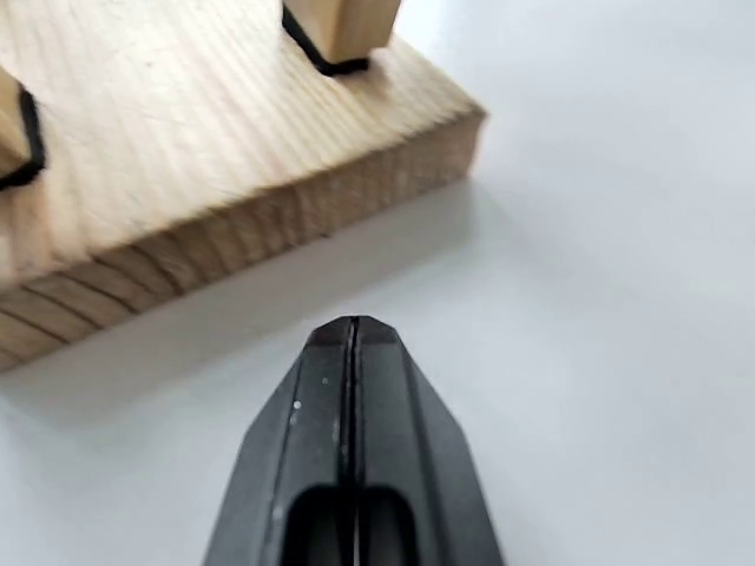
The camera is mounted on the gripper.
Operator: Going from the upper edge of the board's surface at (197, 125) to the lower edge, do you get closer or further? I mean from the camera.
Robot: Closer.
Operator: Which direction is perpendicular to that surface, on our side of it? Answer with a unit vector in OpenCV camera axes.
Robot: [0.07, -0.52, -0.85]
